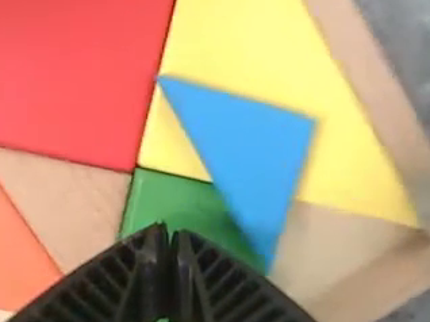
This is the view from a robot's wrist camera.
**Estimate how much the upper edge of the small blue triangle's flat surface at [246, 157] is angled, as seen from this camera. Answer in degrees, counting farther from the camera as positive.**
-10

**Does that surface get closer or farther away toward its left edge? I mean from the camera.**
closer

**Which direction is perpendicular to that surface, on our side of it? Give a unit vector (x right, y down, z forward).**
x=0.16, y=0.18, z=-0.97

